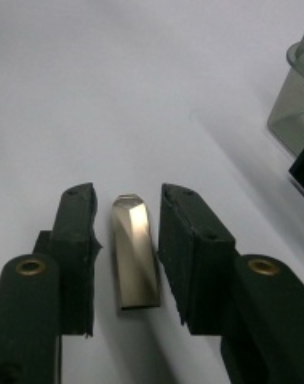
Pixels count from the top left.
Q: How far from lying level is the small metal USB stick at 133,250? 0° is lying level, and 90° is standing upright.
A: 2°.
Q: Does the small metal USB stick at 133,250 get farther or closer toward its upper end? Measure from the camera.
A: Farther.
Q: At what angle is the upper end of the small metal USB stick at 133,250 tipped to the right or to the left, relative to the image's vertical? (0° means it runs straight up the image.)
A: 7° to the left.
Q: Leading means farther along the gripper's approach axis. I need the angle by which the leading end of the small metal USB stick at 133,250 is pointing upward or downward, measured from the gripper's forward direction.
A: 42° upward.
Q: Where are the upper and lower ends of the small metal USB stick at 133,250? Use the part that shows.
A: 126,195 and 141,308
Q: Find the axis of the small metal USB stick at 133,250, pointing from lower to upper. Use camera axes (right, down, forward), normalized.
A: x=-0.15, y=-0.87, z=0.48
